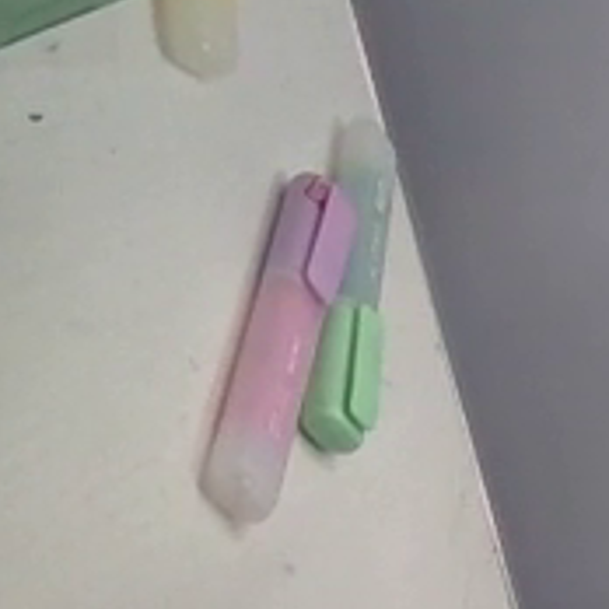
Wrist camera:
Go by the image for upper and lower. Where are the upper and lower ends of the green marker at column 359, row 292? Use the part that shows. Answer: column 380, row 122 and column 339, row 453
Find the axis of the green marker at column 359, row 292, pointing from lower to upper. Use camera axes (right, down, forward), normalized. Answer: [0.12, -0.77, 0.63]
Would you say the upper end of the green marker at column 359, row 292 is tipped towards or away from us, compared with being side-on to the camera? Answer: Away.
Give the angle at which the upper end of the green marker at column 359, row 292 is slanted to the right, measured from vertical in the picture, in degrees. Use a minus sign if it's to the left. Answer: 7
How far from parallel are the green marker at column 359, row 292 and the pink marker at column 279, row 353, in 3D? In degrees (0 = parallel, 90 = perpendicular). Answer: 7°.
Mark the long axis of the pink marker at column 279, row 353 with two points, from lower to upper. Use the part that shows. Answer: column 228, row 520 and column 331, row 180
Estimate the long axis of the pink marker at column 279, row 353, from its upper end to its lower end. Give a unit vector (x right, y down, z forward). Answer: [-0.23, 0.73, -0.64]
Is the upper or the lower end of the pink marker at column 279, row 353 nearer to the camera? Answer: Lower.
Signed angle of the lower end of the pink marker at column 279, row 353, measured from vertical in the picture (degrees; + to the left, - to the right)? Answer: 17
